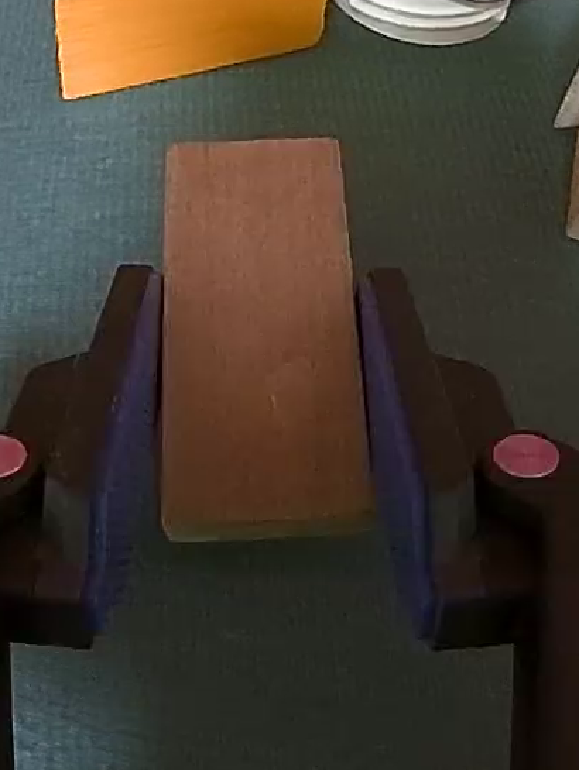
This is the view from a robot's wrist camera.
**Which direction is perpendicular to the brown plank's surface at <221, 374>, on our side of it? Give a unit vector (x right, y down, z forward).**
(0.07, -0.28, -0.96)

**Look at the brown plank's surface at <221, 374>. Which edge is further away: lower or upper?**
The upper edge.

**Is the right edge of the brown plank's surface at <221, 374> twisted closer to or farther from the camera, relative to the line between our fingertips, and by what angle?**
1° farther from the camera.

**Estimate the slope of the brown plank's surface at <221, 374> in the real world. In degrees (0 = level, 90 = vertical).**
7°.

